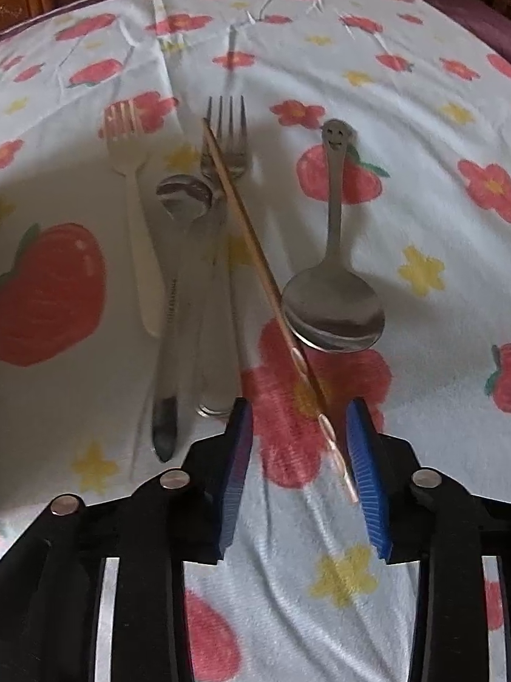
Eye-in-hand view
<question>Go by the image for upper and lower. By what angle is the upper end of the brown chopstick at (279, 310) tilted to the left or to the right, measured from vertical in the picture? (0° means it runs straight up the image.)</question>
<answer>22 degrees to the left.</answer>
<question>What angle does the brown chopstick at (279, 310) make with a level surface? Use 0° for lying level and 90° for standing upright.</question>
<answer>2 degrees.</answer>
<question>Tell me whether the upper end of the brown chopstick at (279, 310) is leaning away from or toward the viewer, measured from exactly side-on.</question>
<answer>Away from the viewer.</answer>
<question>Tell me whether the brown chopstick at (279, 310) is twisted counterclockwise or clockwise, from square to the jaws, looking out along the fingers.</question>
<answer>Counterclockwise.</answer>
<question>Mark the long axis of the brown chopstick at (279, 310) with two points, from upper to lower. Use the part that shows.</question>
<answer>(203, 119) and (359, 501)</answer>
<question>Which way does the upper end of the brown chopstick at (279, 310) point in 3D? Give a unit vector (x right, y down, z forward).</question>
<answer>(-0.34, -0.89, 0.29)</answer>
